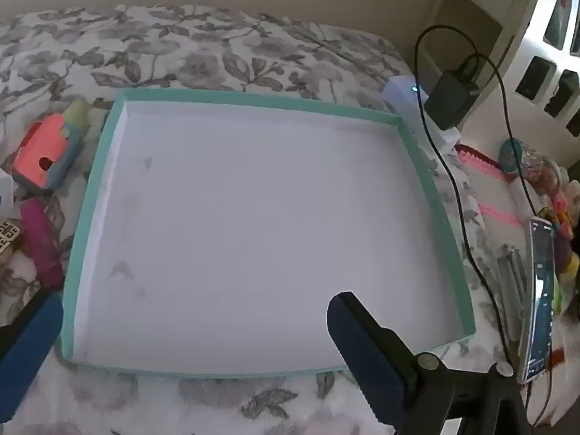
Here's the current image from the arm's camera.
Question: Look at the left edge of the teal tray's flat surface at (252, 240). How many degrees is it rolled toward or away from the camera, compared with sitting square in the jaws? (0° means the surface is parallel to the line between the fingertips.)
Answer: toward the camera by 1°

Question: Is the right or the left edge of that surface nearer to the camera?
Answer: the left edge

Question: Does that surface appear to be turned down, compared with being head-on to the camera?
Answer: no

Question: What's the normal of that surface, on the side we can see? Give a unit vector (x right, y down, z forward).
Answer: [0.28, -0.50, -0.82]

